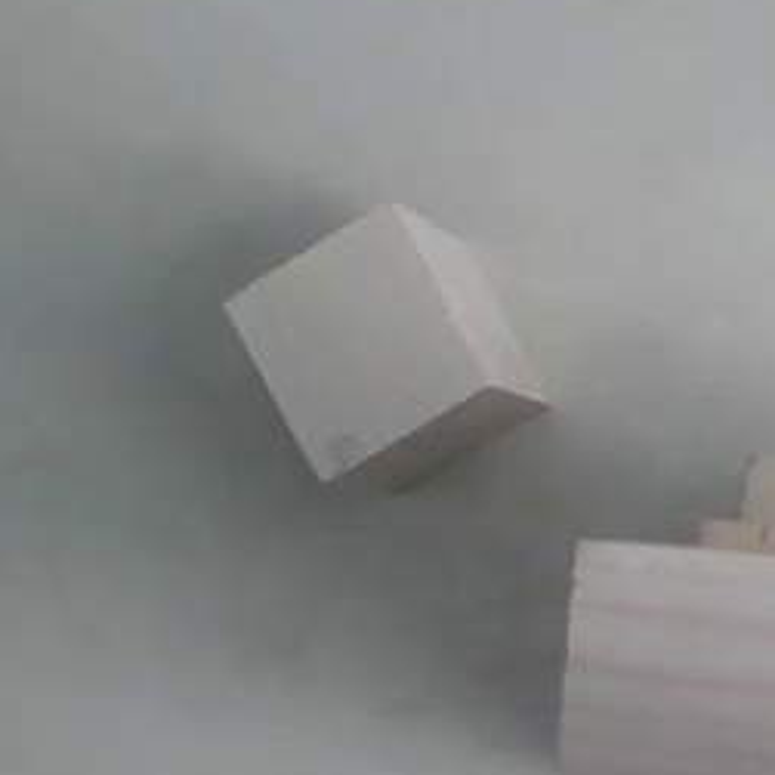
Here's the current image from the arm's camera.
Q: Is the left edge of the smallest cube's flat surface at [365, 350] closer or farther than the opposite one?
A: Farther
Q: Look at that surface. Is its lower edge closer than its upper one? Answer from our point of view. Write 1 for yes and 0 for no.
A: 1
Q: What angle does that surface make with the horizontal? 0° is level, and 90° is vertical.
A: 2°
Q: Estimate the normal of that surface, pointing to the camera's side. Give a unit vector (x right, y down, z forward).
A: [-0.38, -0.13, -0.91]
